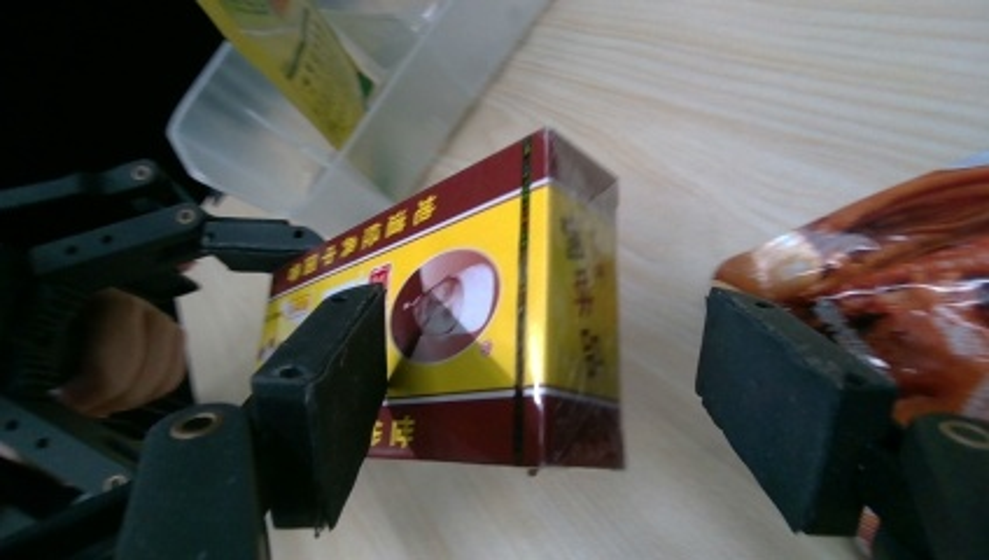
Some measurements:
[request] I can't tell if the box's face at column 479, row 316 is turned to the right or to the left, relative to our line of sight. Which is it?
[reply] left
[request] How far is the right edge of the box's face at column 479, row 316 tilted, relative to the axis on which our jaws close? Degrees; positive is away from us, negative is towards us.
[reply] -42
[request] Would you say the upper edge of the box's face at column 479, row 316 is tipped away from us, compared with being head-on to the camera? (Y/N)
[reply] Y
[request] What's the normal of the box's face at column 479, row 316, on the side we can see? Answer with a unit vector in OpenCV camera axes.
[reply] [-0.67, -0.24, -0.70]
